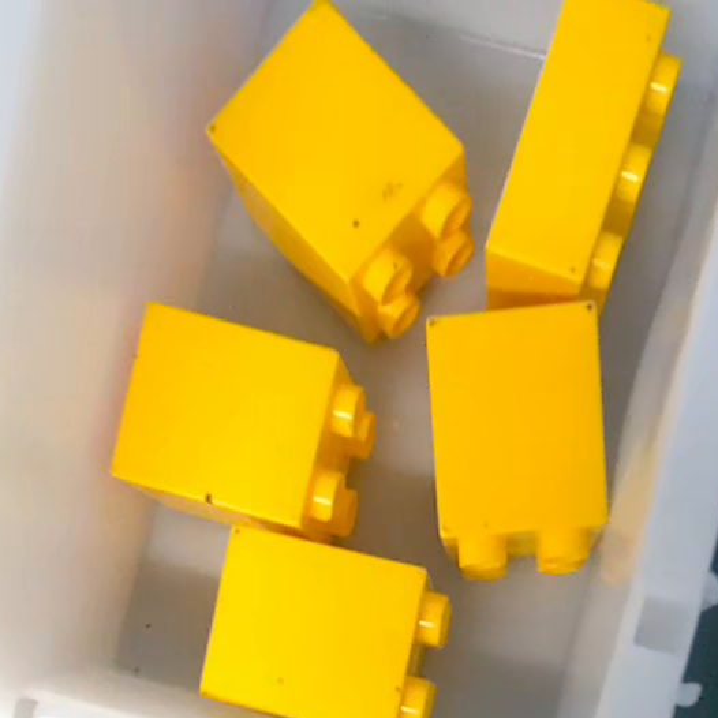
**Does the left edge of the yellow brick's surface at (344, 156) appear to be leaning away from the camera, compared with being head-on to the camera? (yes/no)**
Yes

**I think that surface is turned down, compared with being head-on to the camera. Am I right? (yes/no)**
No

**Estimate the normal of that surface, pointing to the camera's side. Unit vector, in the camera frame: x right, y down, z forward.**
[-0.15, -0.33, -0.93]

